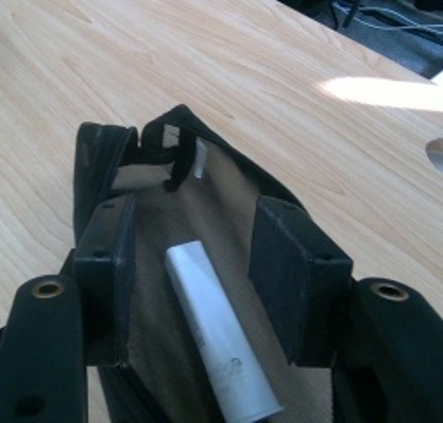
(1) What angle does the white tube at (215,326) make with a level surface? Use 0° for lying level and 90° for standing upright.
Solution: 6°
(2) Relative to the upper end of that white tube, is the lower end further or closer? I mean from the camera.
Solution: closer
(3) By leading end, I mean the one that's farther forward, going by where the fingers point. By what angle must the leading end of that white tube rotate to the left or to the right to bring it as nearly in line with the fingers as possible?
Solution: turn it right by 22°
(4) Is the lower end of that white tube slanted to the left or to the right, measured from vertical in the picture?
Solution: right
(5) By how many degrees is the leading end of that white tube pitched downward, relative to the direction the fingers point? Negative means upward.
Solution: -31
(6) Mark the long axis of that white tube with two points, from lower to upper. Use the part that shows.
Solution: (259,421) and (176,244)
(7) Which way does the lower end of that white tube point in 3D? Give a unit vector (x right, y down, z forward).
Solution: [0.42, 0.71, -0.56]
